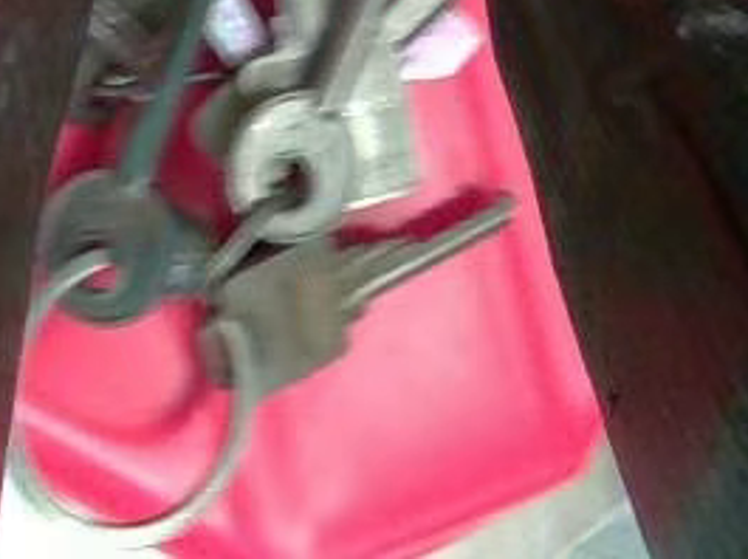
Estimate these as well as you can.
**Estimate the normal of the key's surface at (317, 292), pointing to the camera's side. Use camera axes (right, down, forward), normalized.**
(0.52, 0.30, -0.80)

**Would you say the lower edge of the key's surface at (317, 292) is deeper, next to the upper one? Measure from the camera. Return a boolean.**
True

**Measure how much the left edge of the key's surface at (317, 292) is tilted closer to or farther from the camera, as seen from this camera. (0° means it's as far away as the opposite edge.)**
Closer by 31°.

